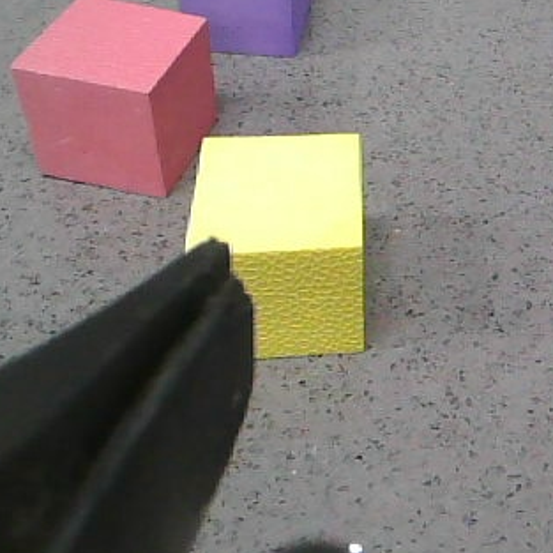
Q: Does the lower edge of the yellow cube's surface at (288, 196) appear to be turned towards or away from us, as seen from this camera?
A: Towards us.
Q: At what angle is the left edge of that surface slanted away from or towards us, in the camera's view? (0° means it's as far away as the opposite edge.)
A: 6° away from us.
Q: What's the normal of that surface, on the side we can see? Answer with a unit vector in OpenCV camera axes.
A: [-0.08, -0.65, -0.75]
